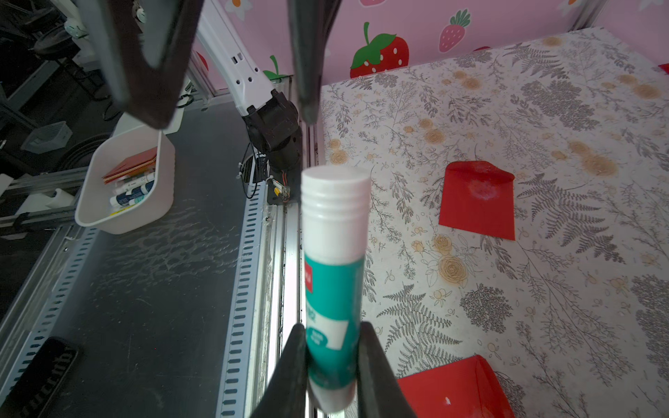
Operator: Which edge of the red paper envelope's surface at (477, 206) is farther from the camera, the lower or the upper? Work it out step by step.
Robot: Normal (right, down, forward): [-0.15, -0.47, -0.87]
Result: upper
